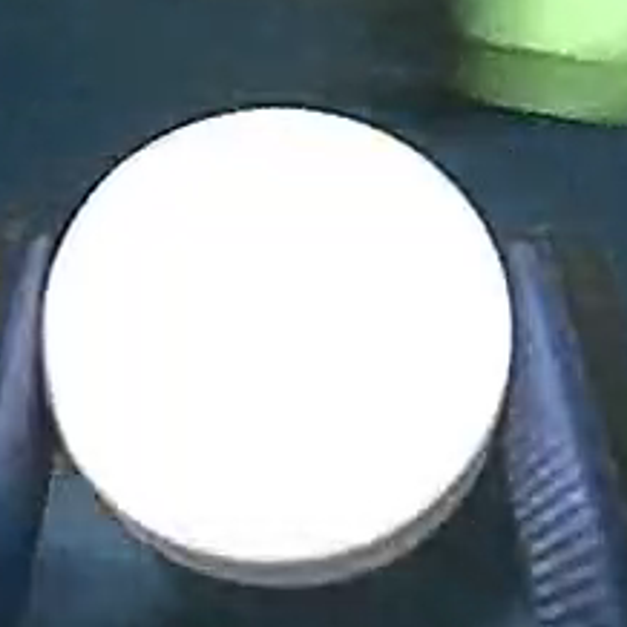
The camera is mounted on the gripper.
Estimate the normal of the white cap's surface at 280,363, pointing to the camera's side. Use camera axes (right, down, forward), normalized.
x=-0.02, y=-0.29, z=-0.96
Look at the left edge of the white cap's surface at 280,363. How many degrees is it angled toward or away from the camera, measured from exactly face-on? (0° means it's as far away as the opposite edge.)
2° away from the camera
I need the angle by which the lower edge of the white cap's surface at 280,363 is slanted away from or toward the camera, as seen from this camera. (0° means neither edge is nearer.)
15° toward the camera
